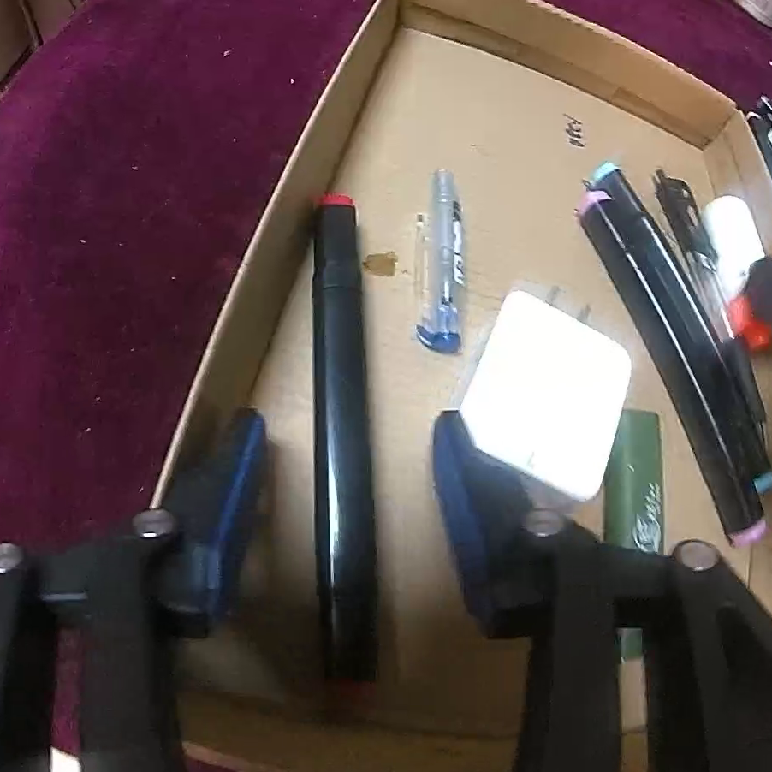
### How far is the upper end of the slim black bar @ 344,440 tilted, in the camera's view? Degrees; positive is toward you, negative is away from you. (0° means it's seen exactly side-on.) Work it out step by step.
Ends: upper 338,196; lower 351,681
Axis, lower to upper (right, down, forward): [-0.06, -0.95, 0.30]
Result: -15

